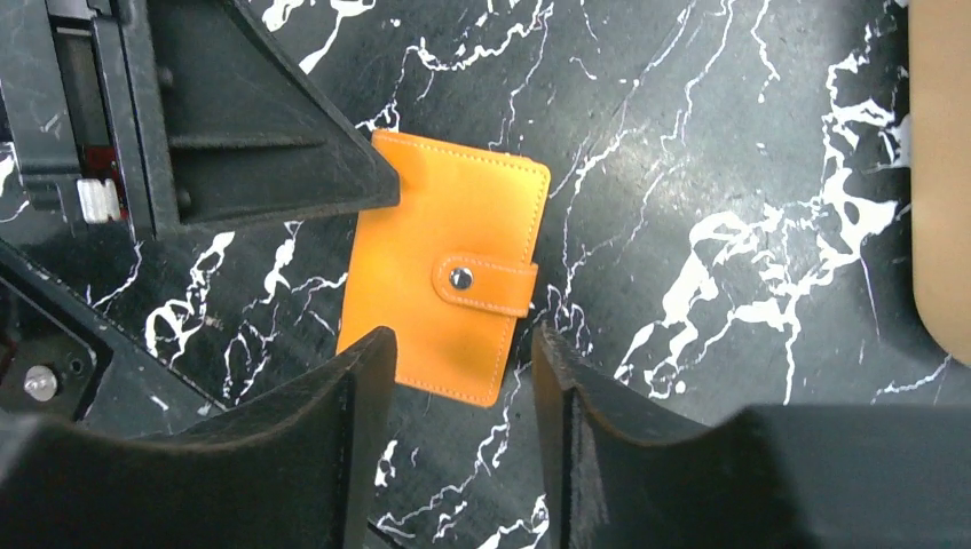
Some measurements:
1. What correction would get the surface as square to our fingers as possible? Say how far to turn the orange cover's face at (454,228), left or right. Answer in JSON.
{"turn": "right", "degrees": 11}
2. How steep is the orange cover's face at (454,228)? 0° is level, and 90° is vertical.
5°.
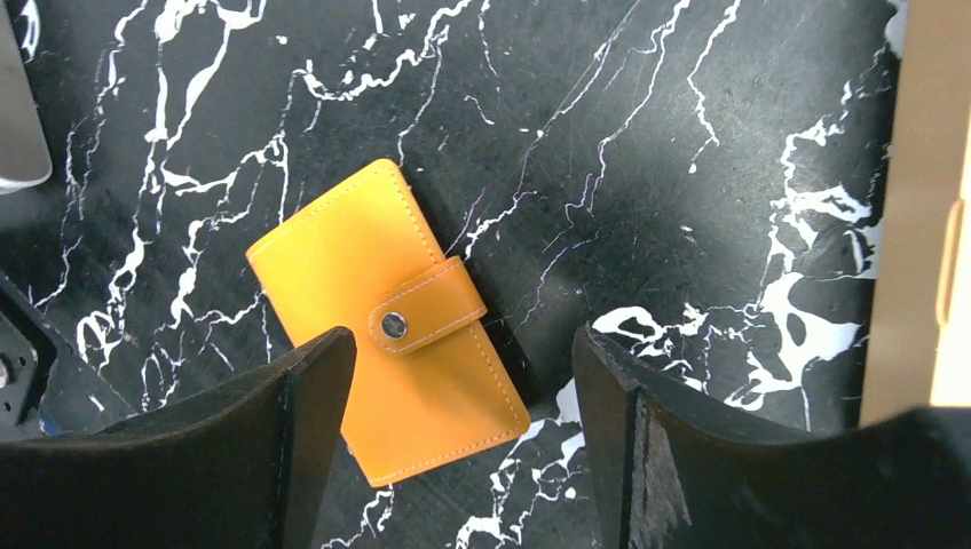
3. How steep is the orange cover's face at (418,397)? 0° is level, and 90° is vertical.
6°.
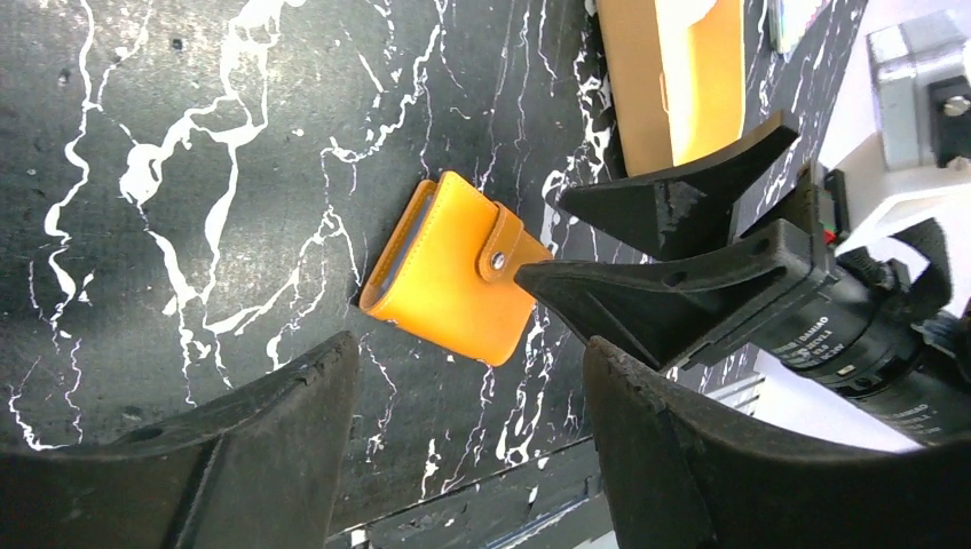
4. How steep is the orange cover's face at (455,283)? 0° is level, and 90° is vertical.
1°.
